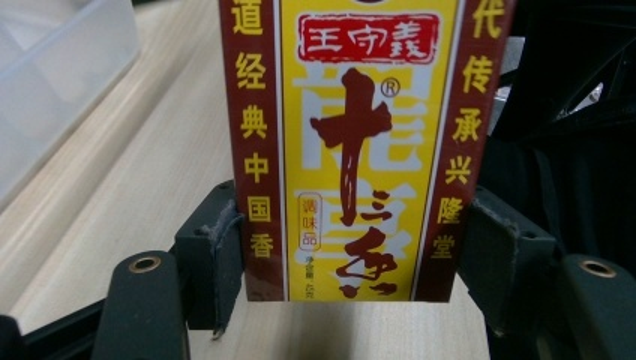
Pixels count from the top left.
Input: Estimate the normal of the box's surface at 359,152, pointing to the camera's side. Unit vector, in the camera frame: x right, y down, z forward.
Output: (-0.01, 0.39, -0.92)
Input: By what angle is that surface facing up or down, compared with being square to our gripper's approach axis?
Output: Down by 6 deg
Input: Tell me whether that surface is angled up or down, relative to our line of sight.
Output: Down
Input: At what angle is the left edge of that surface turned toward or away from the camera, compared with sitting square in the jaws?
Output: Away by 1 deg
